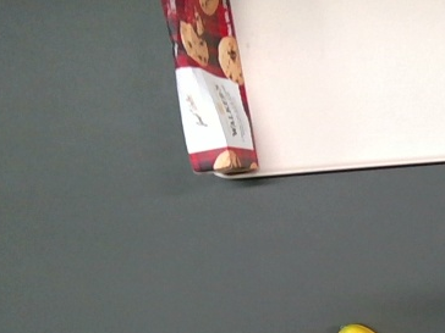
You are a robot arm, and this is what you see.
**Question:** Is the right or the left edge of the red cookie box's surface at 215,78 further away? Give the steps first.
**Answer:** Normal (right, down, forward): [0.72, -0.21, -0.66]
Result: The right edge.

